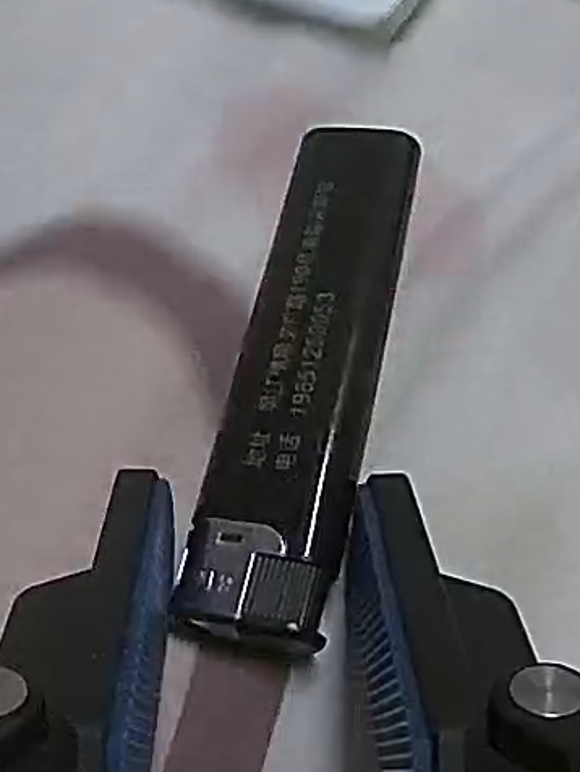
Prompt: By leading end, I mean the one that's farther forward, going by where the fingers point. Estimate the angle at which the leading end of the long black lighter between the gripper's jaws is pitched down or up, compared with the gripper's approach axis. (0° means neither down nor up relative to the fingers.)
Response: Up by 42°

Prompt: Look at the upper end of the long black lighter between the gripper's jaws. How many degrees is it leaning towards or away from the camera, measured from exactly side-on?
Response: Away by 27°

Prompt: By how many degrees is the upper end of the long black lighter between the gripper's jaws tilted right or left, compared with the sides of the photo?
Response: Right by 14°

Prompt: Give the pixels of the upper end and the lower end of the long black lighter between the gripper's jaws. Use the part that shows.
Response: (x=367, y=123) and (x=241, y=648)

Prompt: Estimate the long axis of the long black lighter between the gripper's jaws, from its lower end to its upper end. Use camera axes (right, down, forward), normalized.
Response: x=0.22, y=-0.88, z=0.42

